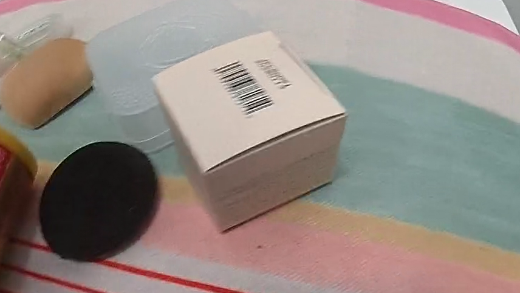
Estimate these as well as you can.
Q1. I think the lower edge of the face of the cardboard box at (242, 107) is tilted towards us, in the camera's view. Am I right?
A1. Yes

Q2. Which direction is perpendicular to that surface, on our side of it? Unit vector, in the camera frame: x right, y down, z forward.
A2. [-0.06, -0.59, -0.81]

